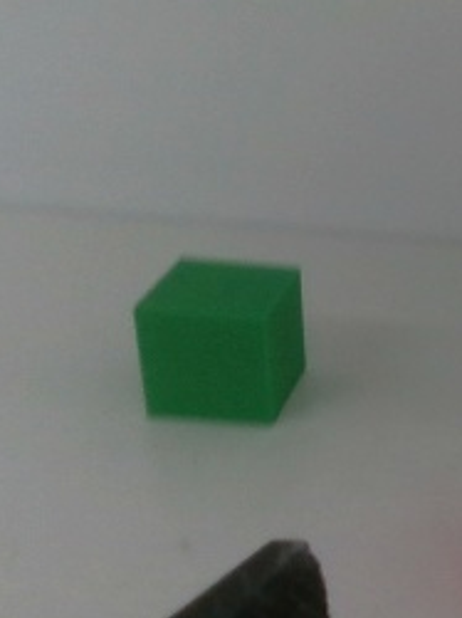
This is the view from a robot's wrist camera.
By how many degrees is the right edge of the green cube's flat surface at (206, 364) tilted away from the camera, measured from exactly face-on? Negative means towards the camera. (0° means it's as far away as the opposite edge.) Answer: -20
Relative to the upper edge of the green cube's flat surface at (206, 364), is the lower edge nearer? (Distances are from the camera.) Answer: No
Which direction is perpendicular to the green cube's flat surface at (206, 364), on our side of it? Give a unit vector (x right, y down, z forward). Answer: [-0.27, 0.48, -0.83]
